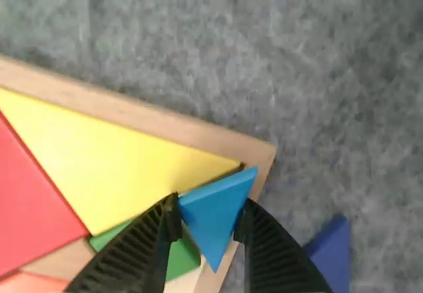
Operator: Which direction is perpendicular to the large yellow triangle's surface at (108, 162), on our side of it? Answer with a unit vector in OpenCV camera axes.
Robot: (0.03, 0.29, -0.96)
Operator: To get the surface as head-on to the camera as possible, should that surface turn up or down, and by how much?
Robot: Turn it up by 21°
